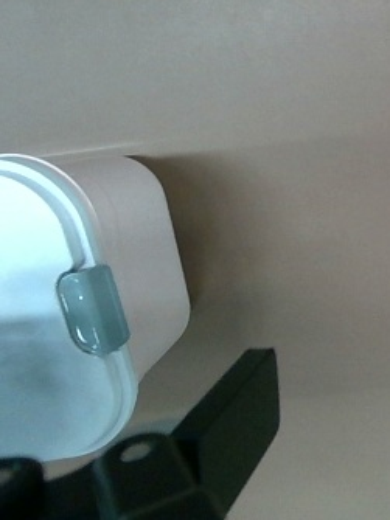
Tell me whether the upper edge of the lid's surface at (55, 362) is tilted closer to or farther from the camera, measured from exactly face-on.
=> Closer
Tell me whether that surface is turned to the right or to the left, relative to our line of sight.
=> Left
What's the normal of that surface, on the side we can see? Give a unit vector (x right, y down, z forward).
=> [-0.42, 0.33, -0.85]
